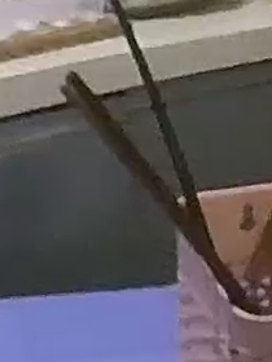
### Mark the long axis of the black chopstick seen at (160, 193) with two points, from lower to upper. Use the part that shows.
(252, 312) and (63, 77)

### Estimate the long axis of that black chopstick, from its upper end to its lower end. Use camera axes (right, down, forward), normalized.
[0.55, 0.65, 0.52]

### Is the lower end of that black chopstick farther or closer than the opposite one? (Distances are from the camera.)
Farther

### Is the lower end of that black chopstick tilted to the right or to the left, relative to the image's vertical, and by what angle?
To the right by 39 degrees

